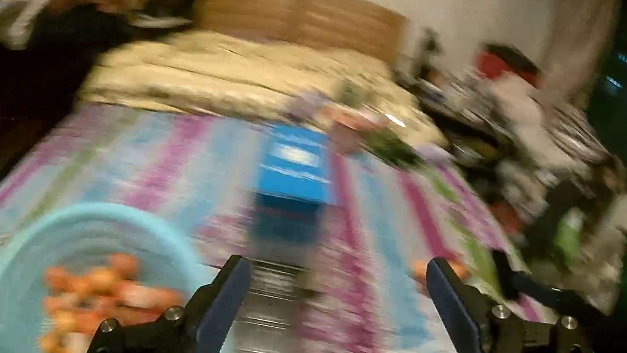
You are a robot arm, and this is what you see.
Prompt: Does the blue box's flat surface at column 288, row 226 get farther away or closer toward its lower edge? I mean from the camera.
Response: farther away

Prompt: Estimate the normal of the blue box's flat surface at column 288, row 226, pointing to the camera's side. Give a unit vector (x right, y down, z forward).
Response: x=0.06, y=0.50, z=-0.86

